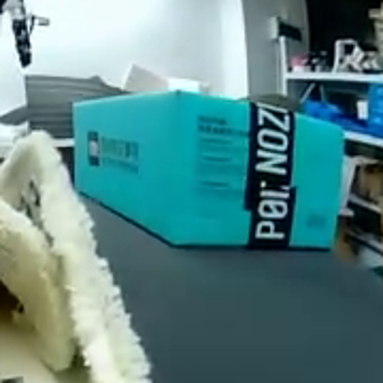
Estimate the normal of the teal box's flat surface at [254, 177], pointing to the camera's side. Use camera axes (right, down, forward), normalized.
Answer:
(0.49, 0.17, -0.86)
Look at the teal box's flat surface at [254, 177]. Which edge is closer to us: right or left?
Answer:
left
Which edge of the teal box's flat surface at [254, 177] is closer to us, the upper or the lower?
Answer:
upper
